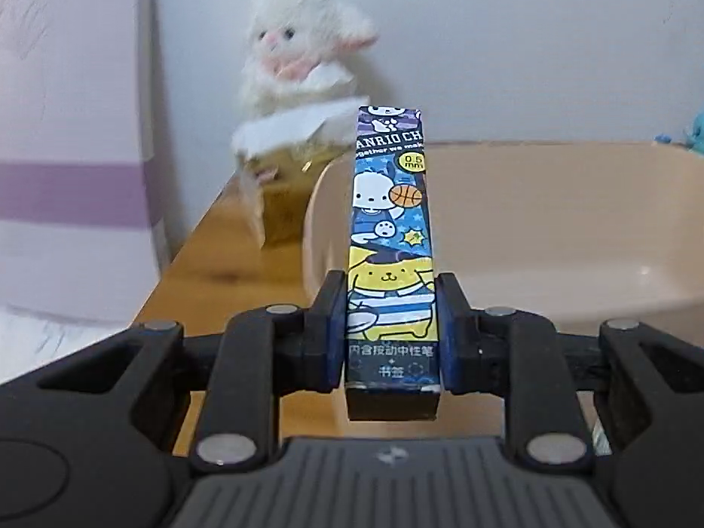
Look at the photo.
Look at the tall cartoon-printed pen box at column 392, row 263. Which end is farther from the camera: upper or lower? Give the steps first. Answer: Ends: lower column 390, row 420; upper column 393, row 106
Axis, upper to lower (right, down, forward): x=-0.06, y=0.70, z=-0.71
Result: the upper end
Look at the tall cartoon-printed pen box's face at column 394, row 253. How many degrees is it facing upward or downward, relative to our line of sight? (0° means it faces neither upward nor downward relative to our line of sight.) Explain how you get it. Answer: Normal (right, down, forward): x=-0.02, y=-0.71, z=-0.70
Result: 46° upward
